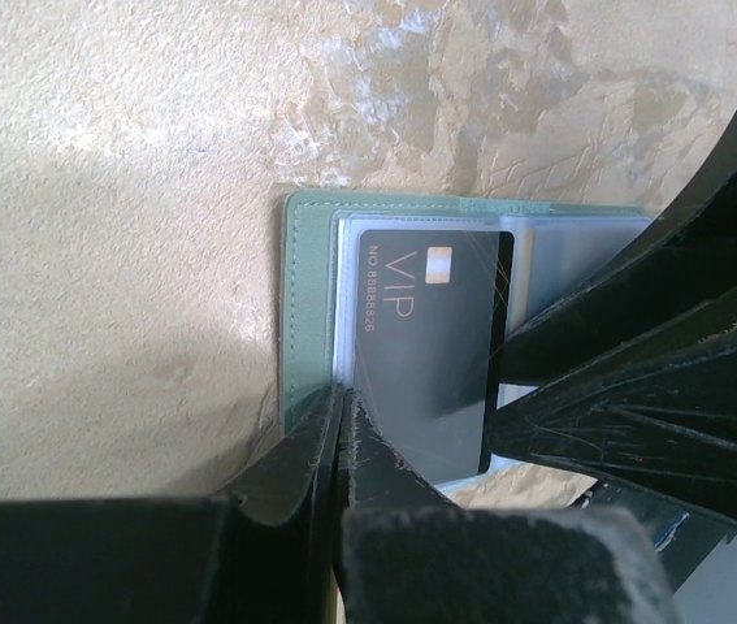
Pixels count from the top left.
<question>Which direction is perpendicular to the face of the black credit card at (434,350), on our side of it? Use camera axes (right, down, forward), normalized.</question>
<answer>x=0.43, y=0.20, z=-0.88</answer>
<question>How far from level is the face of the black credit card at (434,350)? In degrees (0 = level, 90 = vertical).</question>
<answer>6 degrees</answer>
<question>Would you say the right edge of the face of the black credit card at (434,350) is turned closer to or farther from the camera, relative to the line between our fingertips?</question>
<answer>farther</answer>
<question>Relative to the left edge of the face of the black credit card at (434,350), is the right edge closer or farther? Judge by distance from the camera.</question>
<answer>farther</answer>
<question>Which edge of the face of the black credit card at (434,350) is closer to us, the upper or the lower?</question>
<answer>upper</answer>
